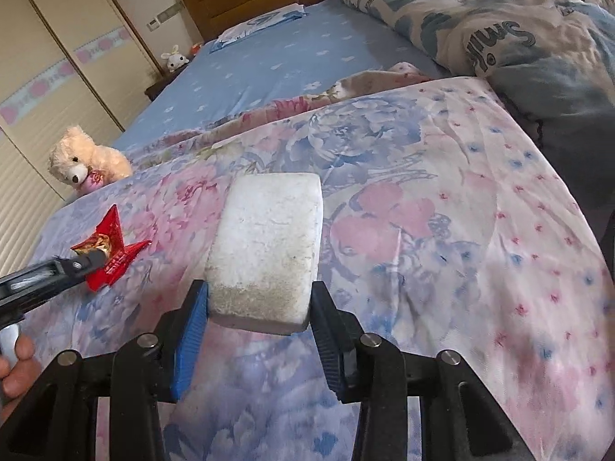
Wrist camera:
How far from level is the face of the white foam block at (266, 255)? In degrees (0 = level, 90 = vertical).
15°.

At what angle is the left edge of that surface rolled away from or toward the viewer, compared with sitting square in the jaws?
Away from the viewer by 12°.

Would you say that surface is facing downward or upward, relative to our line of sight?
Upward.

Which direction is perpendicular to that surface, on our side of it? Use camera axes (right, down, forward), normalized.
[-0.05, -0.58, -0.82]

